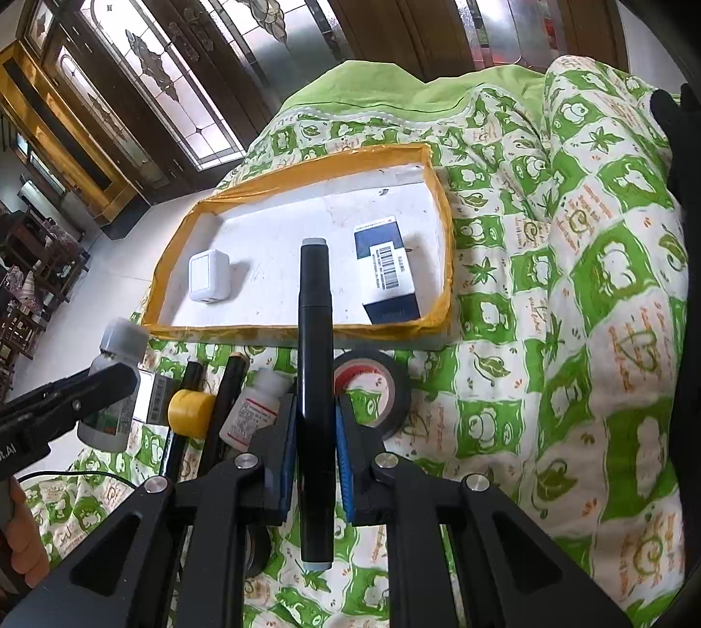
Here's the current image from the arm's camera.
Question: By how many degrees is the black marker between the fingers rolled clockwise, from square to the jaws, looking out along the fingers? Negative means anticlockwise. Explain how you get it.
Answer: Ends: upper x=314, y=238; lower x=318, y=570
Axis, lower to upper (right, down, forward): (-0.05, -0.93, 0.37)
Fingers: (-0.11, -0.22, 0.97)
Result: -1

